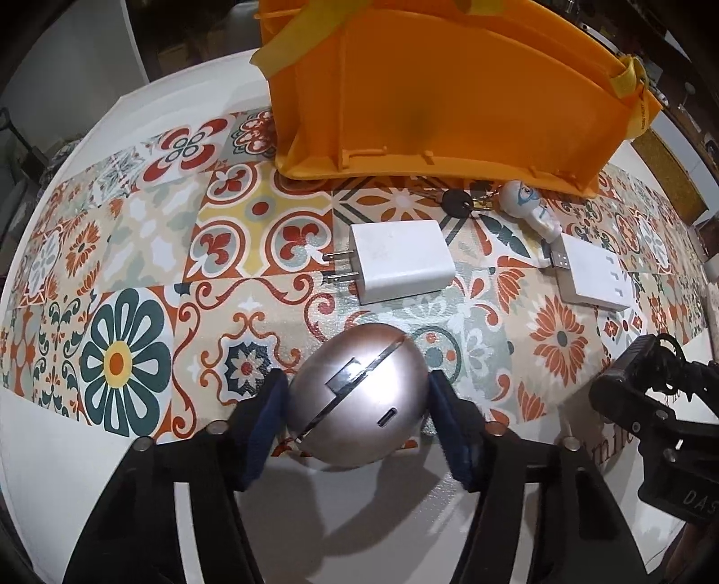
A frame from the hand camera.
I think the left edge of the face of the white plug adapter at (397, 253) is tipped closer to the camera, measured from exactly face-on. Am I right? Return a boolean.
true
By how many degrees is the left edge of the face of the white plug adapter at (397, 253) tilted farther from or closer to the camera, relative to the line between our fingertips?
closer to the camera by 4 degrees
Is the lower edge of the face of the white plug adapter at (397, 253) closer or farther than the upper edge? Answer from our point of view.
closer
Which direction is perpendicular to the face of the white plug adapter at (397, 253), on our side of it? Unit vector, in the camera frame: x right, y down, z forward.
[0.10, -0.39, -0.92]
